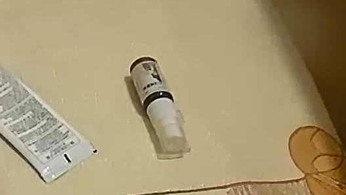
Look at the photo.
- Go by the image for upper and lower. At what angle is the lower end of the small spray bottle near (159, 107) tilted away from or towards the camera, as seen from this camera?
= Towards by 35°.
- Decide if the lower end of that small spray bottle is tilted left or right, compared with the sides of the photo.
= Right.
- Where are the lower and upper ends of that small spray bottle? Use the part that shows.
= (179, 157) and (138, 57)
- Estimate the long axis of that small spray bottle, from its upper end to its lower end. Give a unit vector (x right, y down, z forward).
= x=0.33, y=0.75, z=-0.57
